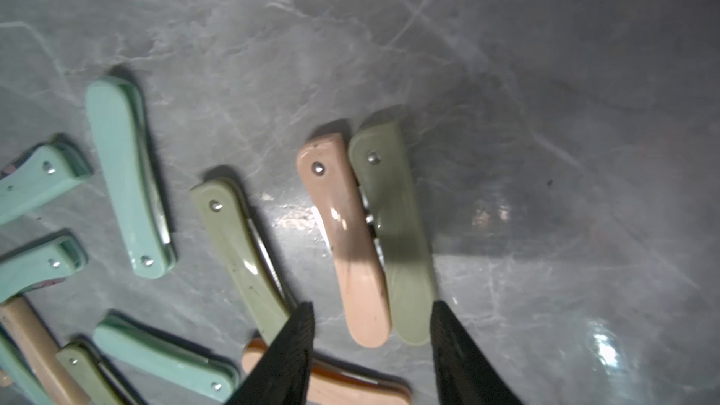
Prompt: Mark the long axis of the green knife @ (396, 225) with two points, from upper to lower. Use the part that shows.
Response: (373, 126) and (424, 344)

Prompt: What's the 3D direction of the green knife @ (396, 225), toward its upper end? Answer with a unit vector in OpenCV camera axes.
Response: x=-0.26, y=-0.91, z=-0.33

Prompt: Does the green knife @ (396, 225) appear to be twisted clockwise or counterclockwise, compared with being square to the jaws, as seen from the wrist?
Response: CCW.

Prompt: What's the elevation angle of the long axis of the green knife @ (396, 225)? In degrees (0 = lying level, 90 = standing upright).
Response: 2 degrees.

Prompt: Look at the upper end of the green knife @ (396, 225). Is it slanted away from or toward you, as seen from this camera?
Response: Toward.

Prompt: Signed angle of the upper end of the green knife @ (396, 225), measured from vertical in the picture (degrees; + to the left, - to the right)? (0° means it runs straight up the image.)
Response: 13

